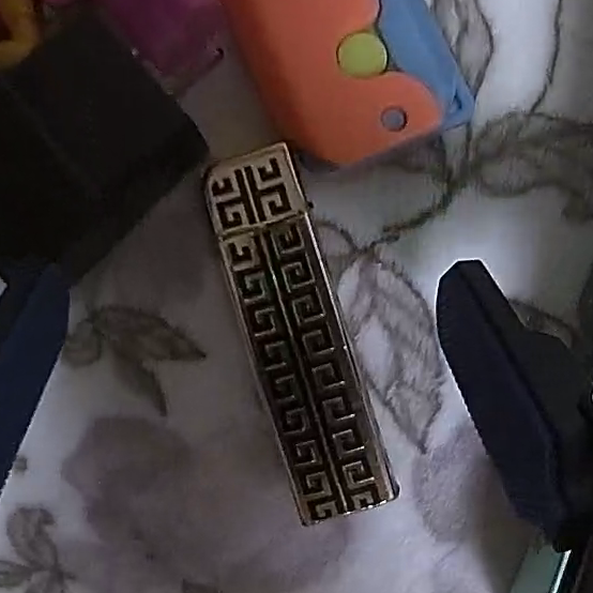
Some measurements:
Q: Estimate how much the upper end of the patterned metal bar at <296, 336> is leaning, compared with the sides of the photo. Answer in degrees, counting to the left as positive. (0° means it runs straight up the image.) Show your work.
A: Ends: upper <242, 153>; lower <351, 516>
Result: 17
